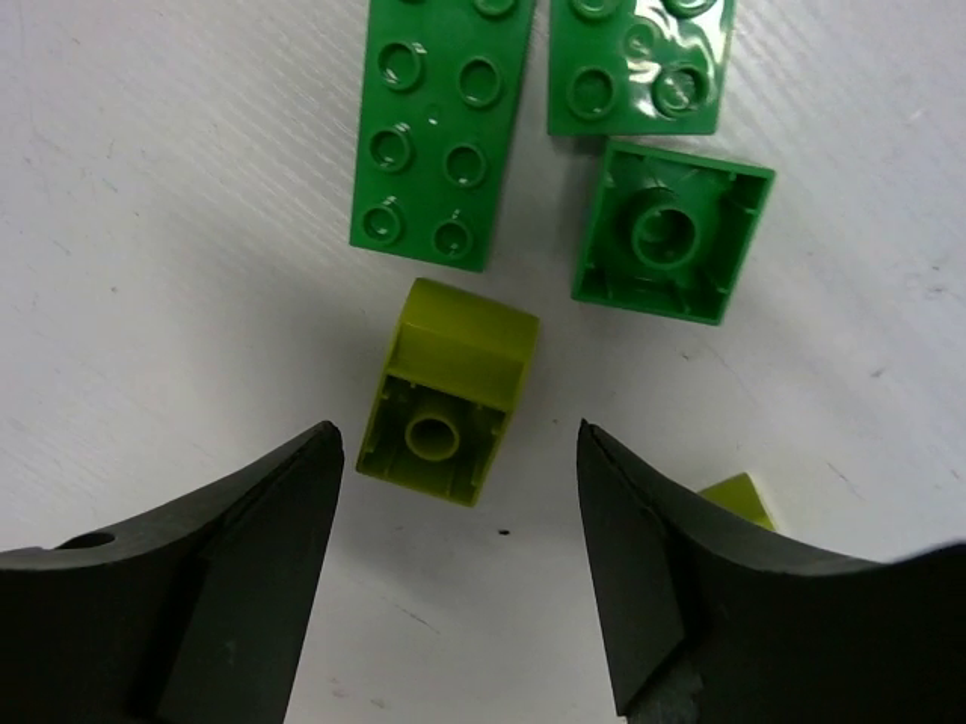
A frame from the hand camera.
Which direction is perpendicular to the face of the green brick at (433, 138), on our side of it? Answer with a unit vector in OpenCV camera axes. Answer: [-0.12, 0.44, -0.89]
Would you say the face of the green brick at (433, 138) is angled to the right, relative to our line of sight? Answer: no
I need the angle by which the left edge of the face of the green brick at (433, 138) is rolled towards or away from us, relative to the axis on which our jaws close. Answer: 6 degrees away
